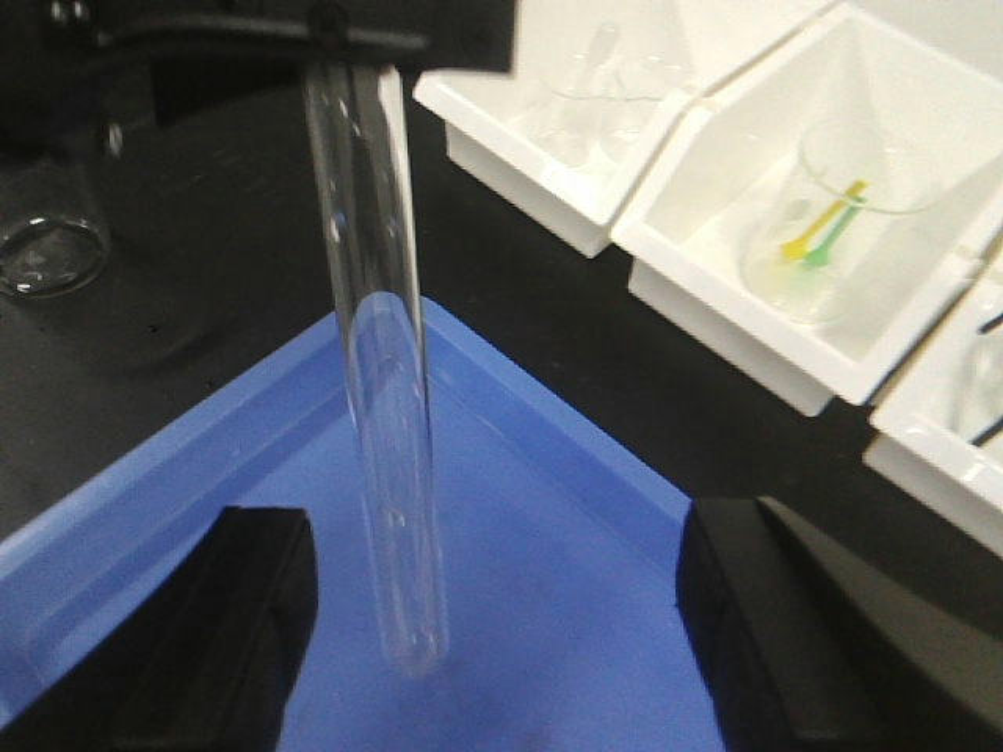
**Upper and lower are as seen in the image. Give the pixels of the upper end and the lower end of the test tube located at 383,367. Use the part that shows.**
338,60 and 425,674

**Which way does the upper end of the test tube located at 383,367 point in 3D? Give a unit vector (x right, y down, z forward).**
(-0.01, -0.74, -0.68)

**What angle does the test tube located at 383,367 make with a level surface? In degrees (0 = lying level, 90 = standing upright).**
76 degrees

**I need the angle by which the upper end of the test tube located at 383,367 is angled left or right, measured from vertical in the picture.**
left by 8 degrees

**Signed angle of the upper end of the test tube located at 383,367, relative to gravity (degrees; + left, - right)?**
6

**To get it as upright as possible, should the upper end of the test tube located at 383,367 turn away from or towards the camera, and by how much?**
turn it towards the camera by 12 degrees

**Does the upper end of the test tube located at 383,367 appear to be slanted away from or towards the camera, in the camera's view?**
towards the camera

